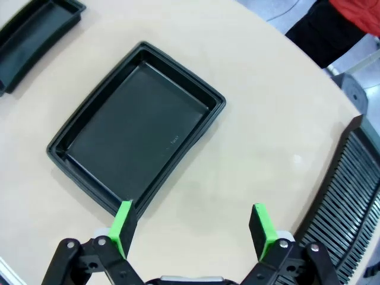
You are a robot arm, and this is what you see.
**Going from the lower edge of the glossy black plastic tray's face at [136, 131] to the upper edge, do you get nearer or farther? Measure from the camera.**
Farther.

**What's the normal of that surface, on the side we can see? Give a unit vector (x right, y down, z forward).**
x=0.15, y=-0.16, z=-0.97

